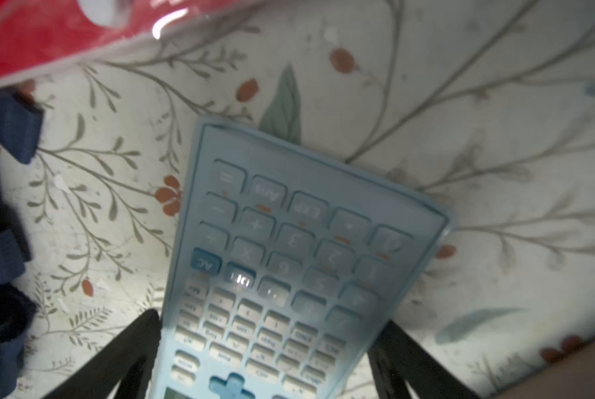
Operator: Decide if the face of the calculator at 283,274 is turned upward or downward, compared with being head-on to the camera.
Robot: downward
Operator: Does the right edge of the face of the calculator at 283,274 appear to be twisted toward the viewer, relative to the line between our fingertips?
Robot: yes
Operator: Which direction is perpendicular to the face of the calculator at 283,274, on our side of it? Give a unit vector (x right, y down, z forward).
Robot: x=0.00, y=0.31, z=-0.95
